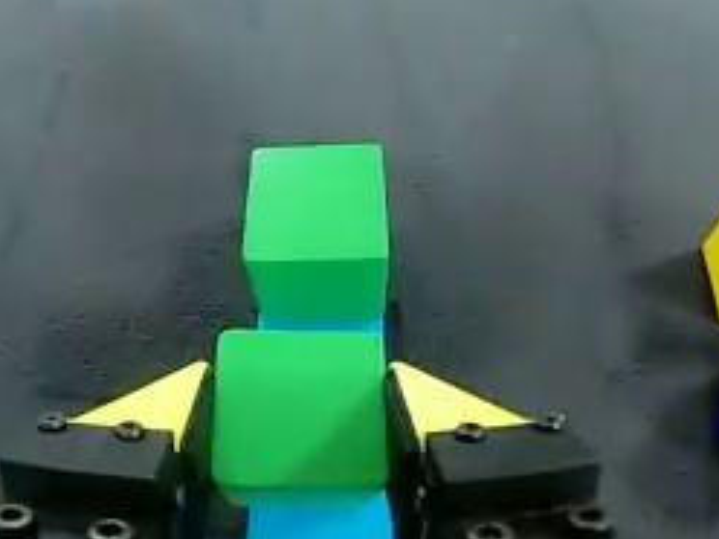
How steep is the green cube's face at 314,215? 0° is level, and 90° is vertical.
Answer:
1°
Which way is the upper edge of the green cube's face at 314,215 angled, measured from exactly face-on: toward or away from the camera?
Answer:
away
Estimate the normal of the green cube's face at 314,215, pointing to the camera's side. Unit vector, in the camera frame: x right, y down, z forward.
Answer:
[0.02, -0.50, -0.86]
